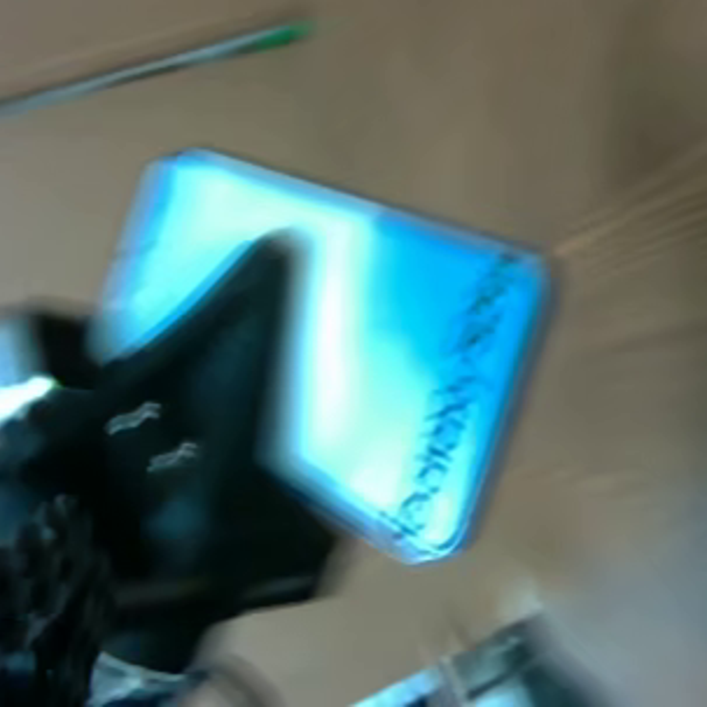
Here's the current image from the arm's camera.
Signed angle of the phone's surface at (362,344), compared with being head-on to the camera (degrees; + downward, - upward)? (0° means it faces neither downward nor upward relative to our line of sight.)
-3
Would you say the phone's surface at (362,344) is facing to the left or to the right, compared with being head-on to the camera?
left
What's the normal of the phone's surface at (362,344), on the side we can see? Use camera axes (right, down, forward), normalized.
(-0.63, -0.03, -0.77)
